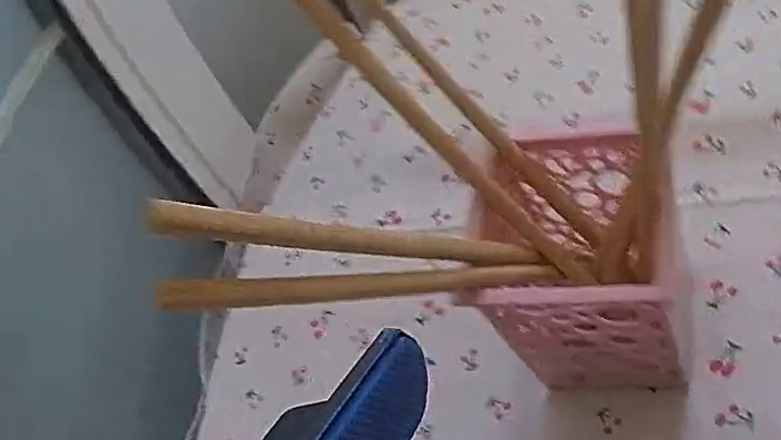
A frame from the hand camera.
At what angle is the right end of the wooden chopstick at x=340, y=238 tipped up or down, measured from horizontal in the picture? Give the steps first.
Ends: right x=539, y=254; left x=146, y=214
Result: 6° down
